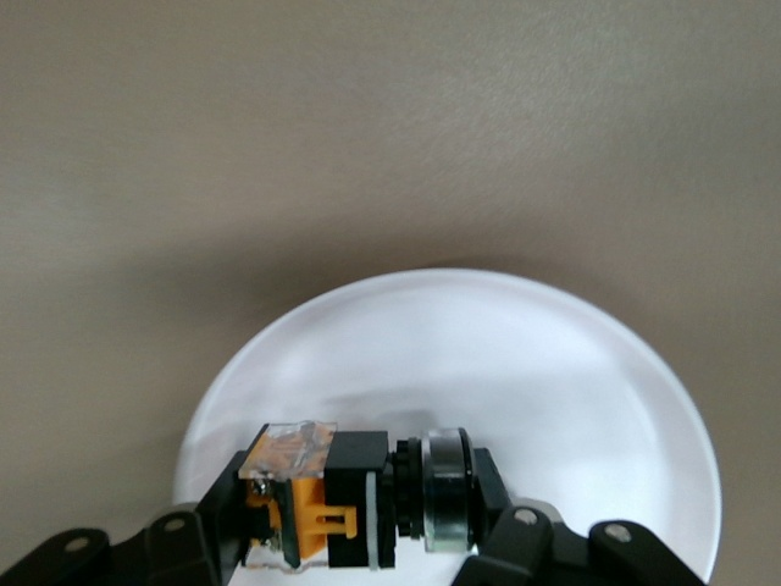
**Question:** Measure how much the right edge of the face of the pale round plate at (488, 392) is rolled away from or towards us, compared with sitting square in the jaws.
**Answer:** Towards by 5 degrees

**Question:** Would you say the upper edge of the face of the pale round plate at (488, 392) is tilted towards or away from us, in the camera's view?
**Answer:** Towards

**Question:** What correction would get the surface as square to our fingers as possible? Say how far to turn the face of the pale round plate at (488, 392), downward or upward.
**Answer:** Turn it up by 7 degrees

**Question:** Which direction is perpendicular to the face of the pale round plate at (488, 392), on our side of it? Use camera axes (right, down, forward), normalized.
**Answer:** (-0.07, 0.24, -0.97)

